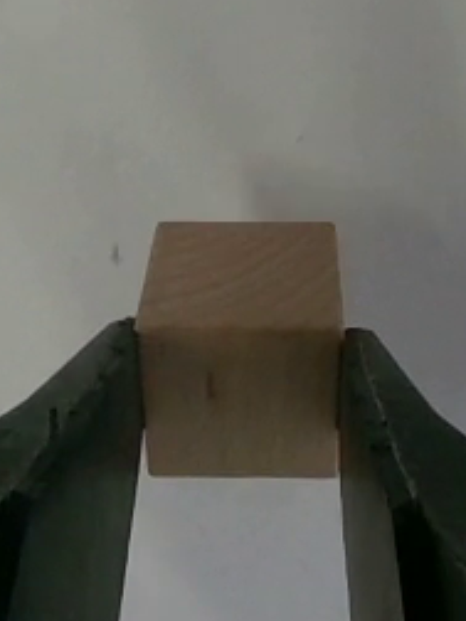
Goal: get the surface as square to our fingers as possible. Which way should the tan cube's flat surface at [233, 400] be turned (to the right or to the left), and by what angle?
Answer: Turn it 2 deg right.
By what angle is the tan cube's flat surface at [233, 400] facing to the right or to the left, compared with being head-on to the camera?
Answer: 6 deg left.
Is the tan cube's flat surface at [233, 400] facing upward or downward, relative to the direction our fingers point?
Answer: Up.
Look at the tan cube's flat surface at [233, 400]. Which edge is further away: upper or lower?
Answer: Lower.
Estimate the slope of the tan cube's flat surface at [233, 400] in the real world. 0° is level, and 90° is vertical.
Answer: 2 deg.
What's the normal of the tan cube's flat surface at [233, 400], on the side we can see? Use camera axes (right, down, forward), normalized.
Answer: [-0.08, 0.56, -0.83]
